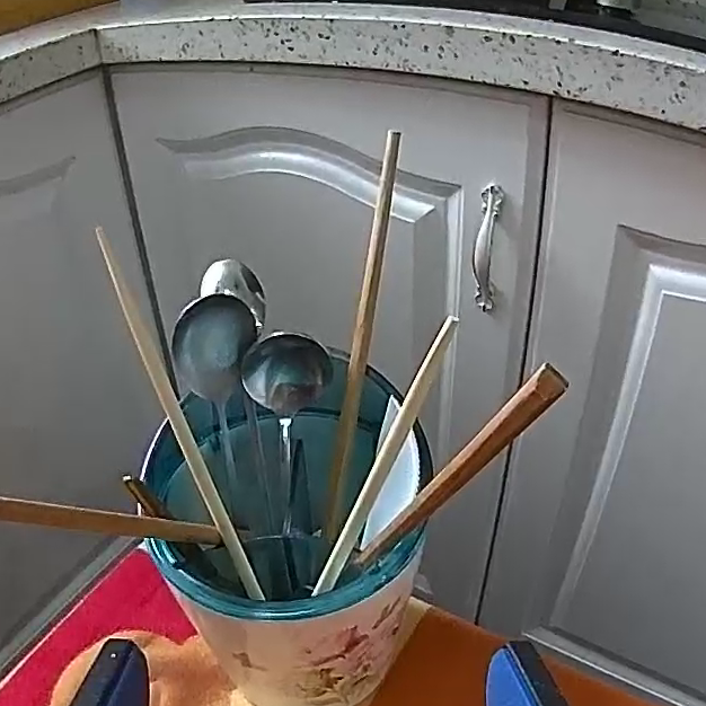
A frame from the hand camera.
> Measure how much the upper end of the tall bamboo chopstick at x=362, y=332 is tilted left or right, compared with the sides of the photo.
10° right
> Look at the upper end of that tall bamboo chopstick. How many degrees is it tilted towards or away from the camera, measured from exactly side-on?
10° towards the camera
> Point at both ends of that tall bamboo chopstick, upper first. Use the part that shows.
x=395, y=131 and x=327, y=535
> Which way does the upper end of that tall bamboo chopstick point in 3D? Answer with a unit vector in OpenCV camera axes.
[0.16, -0.97, -0.18]
